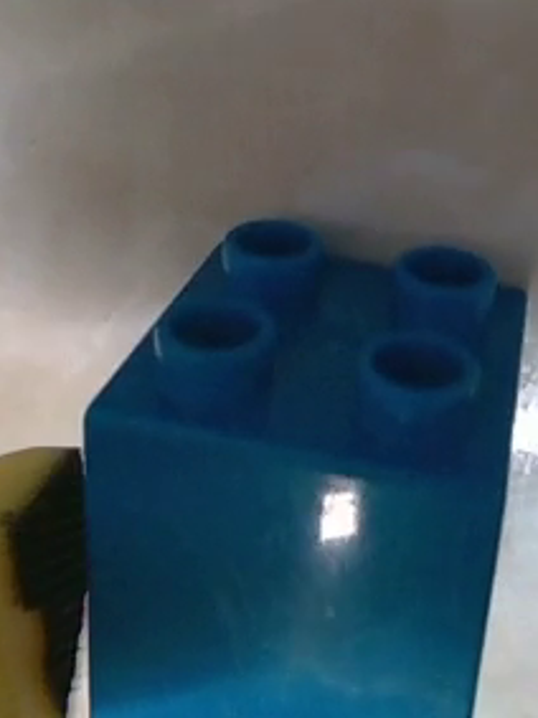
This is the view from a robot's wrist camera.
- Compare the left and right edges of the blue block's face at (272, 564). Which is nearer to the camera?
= the right edge
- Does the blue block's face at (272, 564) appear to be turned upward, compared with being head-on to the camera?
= no
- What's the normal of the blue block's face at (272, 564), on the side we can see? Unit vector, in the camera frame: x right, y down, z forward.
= [-0.26, 0.50, -0.82]
